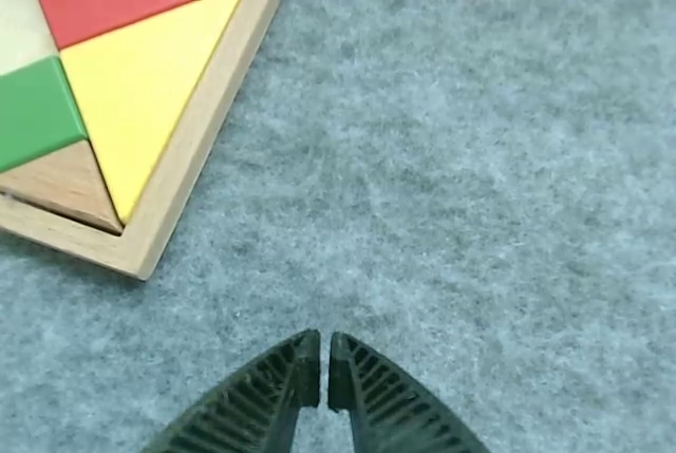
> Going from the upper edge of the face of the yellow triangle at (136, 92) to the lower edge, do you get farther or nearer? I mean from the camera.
nearer
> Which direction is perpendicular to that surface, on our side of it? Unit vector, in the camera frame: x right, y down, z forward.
x=0.00, y=-0.32, z=-0.95
